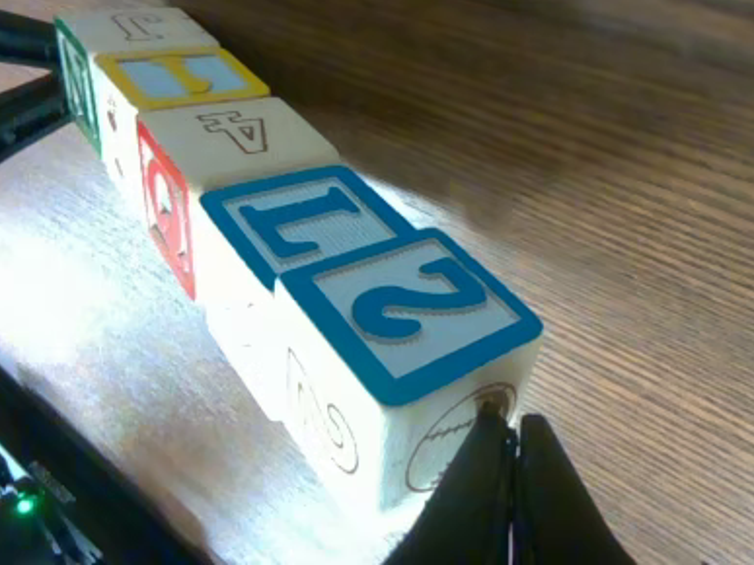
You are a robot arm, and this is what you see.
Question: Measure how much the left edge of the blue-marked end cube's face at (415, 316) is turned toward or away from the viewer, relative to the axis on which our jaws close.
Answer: toward the viewer by 10°

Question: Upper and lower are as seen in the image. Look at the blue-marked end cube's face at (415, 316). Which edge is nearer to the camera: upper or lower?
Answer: the lower edge

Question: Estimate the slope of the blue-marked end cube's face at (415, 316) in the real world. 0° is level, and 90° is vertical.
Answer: 86°

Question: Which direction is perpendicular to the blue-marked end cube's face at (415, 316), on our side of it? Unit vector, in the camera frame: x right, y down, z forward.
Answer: [0.05, -0.74, -0.67]

